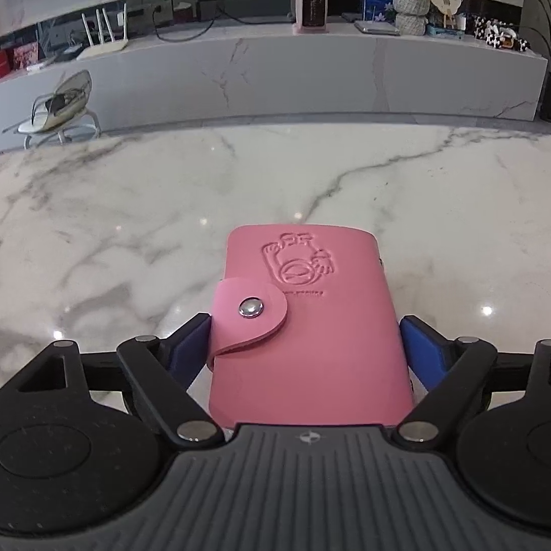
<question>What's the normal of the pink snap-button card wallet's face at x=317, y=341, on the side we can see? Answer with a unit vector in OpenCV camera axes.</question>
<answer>x=-0.04, y=-0.65, z=-0.75</answer>
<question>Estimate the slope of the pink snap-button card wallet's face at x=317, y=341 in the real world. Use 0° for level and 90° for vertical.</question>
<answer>3 deg</answer>
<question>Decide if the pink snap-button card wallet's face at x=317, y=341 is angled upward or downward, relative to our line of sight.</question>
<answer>Up</answer>
